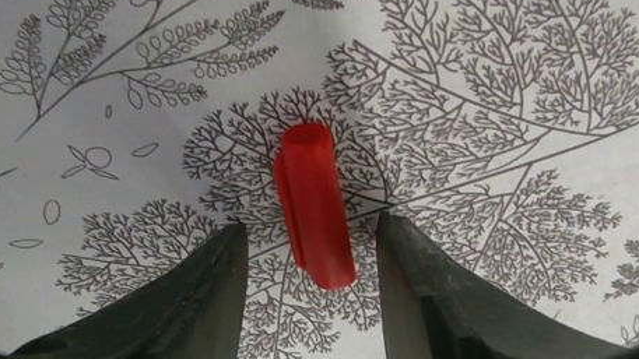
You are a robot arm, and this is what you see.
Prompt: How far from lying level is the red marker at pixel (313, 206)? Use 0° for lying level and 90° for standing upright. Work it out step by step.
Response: Ends: lower (329, 290); upper (298, 124)
Axis, upper to lower (right, down, forward): [0.15, 0.86, 0.49]
Up: [0.08, 0.56, -0.83]
Result: 5°

